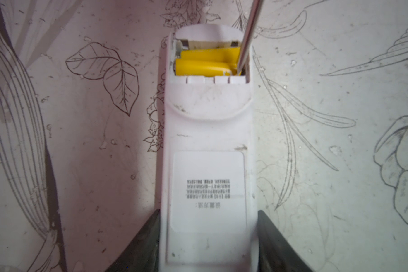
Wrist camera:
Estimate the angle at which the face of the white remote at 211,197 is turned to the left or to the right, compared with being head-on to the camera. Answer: 0°
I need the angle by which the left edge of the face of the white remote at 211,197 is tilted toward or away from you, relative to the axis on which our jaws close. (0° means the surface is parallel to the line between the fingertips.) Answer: 2° away from me
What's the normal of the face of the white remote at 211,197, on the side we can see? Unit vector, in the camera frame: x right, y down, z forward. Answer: x=-0.05, y=-0.16, z=-0.99
